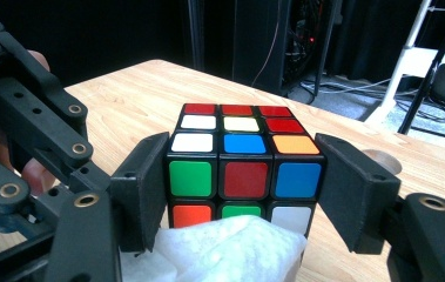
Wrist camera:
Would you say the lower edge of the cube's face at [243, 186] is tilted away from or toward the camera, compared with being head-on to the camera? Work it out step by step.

Normal (right, down, forward): x=0.04, y=0.47, z=-0.88
Result: away

